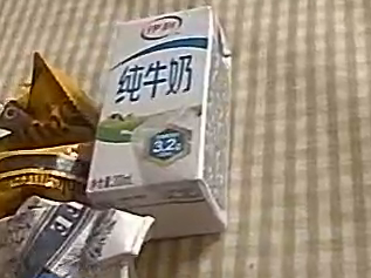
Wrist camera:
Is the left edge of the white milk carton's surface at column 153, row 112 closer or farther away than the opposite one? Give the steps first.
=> Normal (right, down, forward): (-0.30, -0.63, -0.72)
Result: farther away
